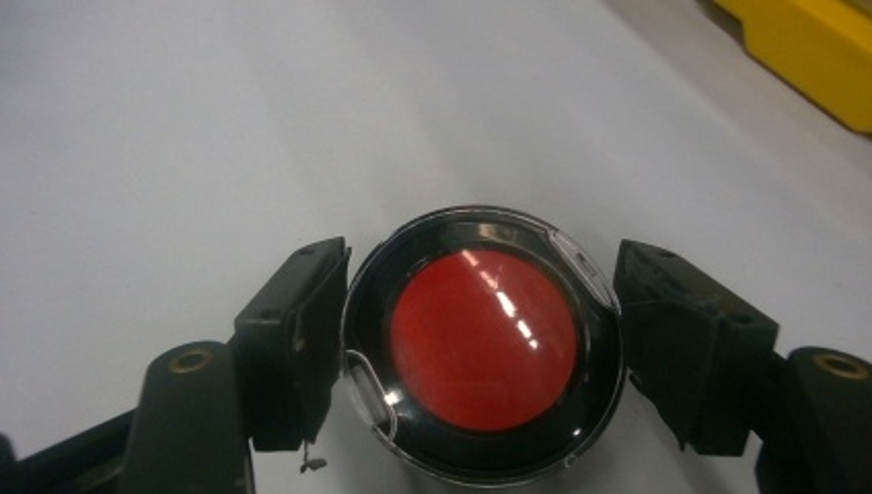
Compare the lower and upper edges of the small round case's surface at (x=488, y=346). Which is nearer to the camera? The lower edge.
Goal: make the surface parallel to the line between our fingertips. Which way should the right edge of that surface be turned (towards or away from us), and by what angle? Turn it away from us by 3 deg.
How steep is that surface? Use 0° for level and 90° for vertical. 3 deg.
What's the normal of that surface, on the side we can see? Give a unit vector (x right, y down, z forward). x=-0.05, y=-0.48, z=-0.88
